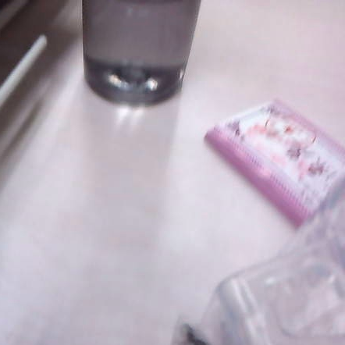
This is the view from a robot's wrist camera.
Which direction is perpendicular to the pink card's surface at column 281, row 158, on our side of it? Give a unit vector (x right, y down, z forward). [0.18, -0.66, -0.73]
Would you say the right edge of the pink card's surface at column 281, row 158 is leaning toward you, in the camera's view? nope
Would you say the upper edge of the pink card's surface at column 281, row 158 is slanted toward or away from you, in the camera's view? away from me
